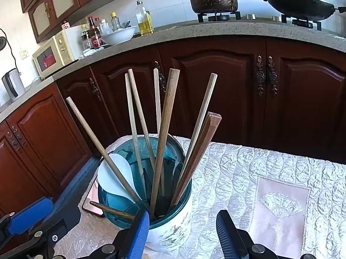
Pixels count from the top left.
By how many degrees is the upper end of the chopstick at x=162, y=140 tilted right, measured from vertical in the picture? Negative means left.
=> 9
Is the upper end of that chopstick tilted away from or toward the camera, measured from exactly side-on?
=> toward
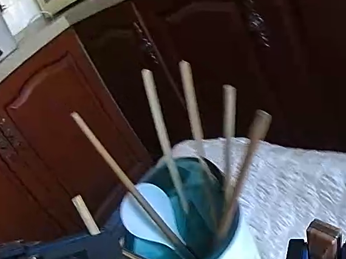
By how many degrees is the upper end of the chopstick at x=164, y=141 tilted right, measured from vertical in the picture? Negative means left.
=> -16
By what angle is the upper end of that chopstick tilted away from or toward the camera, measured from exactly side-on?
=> 11° toward
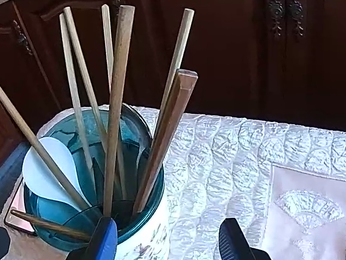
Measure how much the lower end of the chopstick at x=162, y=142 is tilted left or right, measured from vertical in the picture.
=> 19° left
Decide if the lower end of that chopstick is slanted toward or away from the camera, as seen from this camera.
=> away
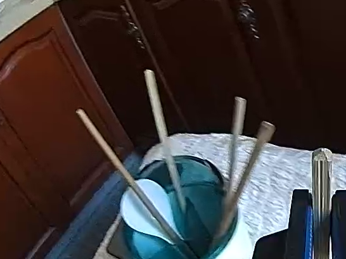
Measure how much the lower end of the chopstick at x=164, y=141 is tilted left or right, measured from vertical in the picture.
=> 14° right
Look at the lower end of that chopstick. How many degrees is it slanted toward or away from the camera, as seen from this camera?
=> 14° away
